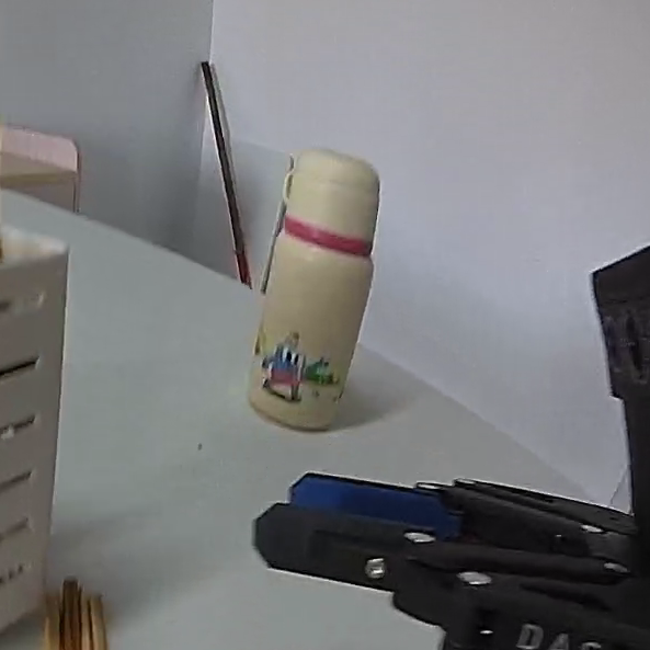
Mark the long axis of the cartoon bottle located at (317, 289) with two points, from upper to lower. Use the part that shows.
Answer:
(335, 152) and (289, 425)
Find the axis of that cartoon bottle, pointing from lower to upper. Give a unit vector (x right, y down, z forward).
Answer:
x=0.23, y=-0.95, z=-0.22
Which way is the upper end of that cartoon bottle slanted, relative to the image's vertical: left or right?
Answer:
right
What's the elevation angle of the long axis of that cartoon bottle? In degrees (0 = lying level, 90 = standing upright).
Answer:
84°
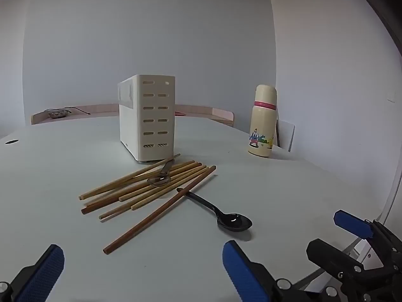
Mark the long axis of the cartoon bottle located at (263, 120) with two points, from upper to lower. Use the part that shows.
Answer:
(265, 85) and (258, 155)
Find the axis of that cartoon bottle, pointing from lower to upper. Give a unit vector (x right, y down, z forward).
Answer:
x=0.12, y=-0.98, z=-0.16
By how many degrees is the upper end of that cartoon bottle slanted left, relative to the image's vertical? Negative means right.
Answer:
-6
